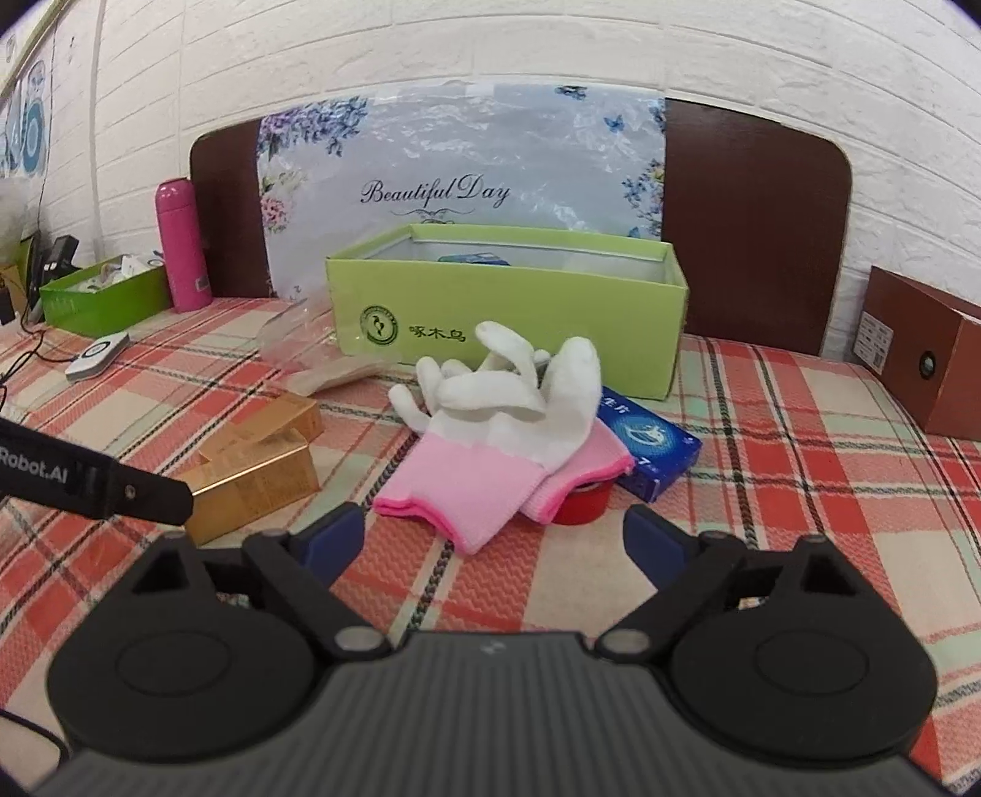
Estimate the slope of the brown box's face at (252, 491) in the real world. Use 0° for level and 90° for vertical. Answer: 82°
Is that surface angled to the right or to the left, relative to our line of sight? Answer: Right
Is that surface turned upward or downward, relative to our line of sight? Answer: Down
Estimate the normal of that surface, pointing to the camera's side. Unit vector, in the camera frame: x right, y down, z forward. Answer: [0.70, 0.25, -0.67]
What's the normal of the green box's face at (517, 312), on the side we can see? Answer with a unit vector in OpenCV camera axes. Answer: [-0.30, 0.51, -0.80]
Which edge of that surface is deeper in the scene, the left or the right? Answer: Left
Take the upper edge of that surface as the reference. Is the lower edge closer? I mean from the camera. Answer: No
